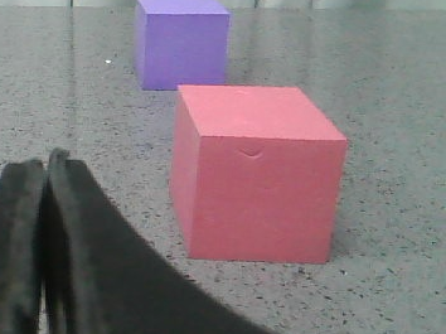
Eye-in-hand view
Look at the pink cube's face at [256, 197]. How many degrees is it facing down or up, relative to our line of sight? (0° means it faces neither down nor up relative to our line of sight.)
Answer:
Down by 32°
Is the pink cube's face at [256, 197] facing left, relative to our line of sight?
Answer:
No
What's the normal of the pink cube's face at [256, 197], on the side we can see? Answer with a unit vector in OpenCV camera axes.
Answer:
[0.17, 0.48, -0.86]
